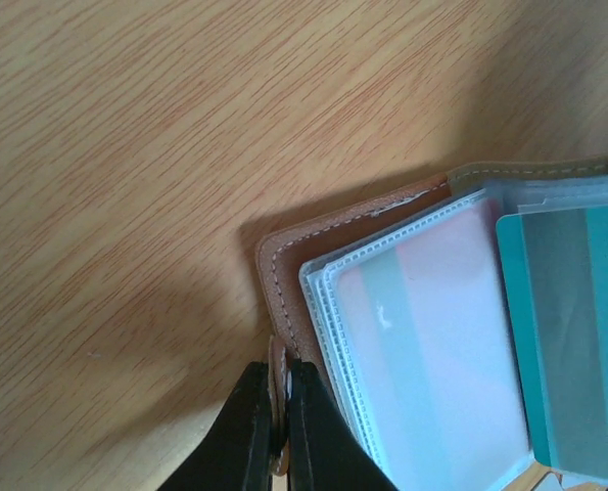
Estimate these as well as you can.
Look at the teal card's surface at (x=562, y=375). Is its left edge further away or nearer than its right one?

Further away

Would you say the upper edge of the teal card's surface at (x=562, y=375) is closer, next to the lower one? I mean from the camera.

Yes

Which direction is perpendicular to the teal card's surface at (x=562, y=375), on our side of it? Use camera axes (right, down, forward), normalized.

x=-0.56, y=0.33, z=-0.76

